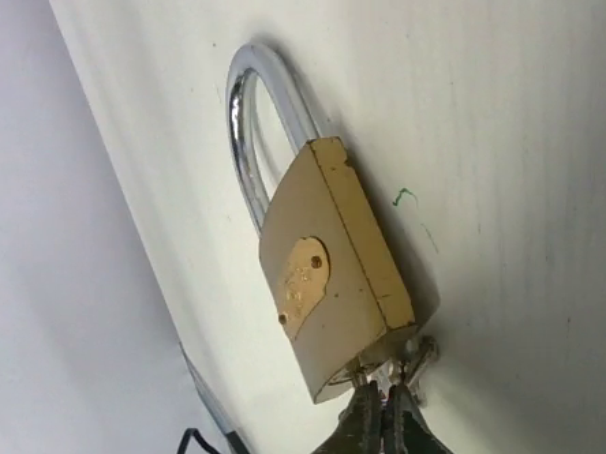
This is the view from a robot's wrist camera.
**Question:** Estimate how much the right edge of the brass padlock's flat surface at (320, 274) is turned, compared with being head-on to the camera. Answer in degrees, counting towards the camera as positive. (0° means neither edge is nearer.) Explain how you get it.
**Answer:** Normal (right, down, forward): (-0.87, 0.09, -0.49)
Result: 59

